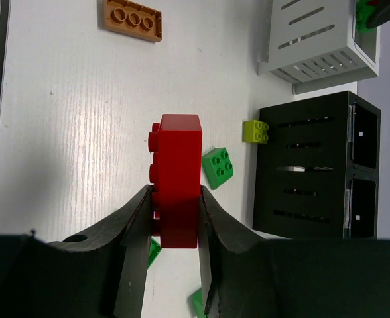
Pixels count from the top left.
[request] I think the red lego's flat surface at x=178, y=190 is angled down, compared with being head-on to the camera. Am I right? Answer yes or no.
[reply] Yes.
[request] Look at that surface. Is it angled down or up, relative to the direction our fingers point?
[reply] Up.
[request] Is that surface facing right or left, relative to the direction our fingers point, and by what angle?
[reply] Right by 2°.
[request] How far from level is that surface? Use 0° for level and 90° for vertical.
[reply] 41°.
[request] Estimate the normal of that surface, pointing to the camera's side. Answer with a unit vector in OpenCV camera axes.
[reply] x=0.05, y=0.37, z=-0.93
